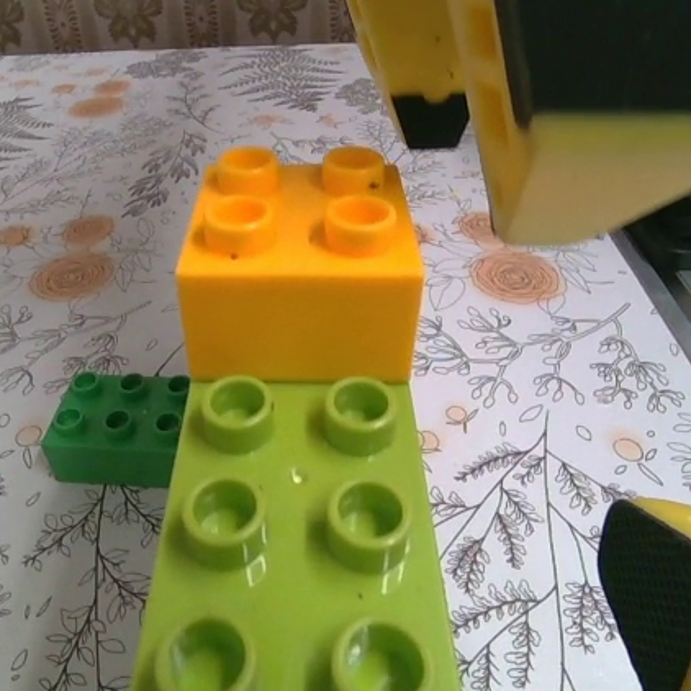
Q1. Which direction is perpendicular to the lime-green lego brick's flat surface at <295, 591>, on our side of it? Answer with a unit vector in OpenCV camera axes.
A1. (0.05, -0.72, -0.70)

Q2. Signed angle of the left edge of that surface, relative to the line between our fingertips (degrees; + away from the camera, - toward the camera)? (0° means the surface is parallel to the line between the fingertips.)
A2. 0

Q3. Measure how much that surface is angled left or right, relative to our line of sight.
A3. 0 degrees

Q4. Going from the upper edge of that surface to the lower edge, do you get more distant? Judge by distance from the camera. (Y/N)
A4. N

